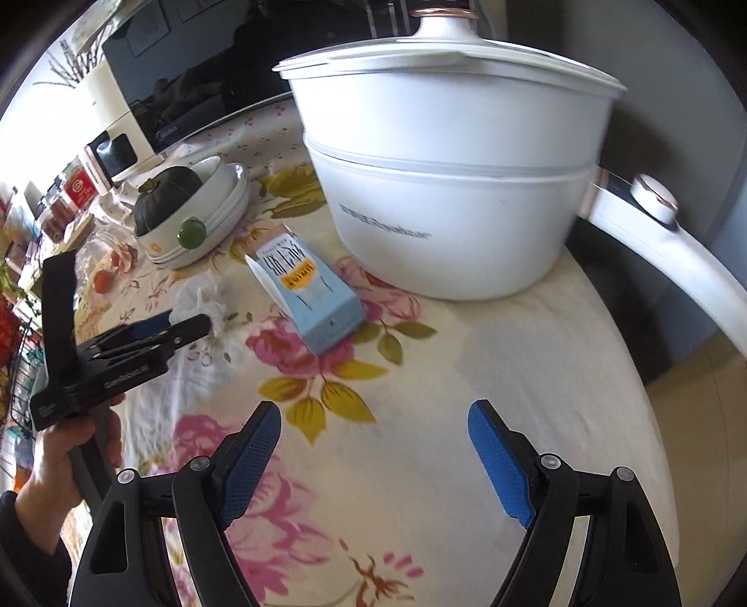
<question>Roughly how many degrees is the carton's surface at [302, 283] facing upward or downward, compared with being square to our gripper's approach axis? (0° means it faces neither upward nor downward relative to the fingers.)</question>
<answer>44° upward</answer>
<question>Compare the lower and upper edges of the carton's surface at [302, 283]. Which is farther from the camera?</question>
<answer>The upper edge</answer>
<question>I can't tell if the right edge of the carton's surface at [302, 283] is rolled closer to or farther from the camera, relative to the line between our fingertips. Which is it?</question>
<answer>Closer to the camera</answer>
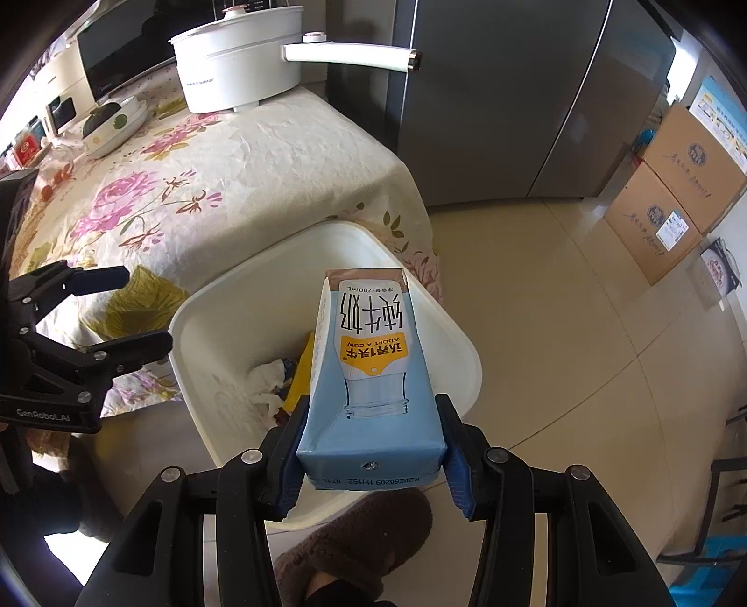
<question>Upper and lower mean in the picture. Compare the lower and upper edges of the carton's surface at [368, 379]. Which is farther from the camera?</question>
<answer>The upper edge</answer>
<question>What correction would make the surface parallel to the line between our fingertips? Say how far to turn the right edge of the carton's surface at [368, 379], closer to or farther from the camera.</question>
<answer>Turn it 2° farther from the camera</answer>
